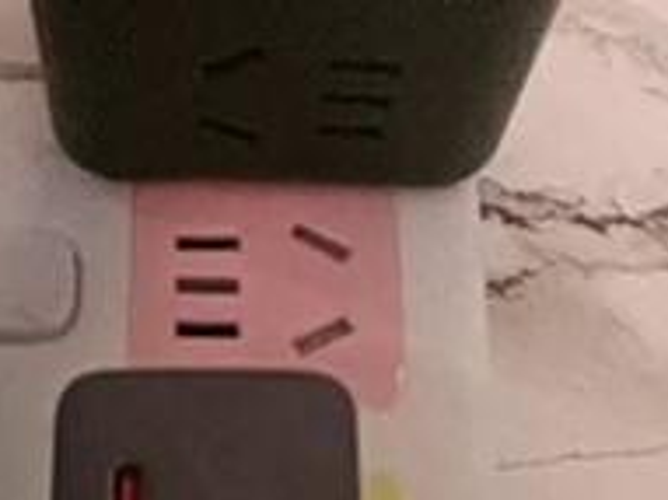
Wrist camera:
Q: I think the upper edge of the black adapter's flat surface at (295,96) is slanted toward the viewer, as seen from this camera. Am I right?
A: Yes.
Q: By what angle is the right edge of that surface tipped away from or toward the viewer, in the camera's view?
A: Away by 3°.
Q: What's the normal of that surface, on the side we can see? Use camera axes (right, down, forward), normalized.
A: x=0.04, y=0.87, z=-0.48
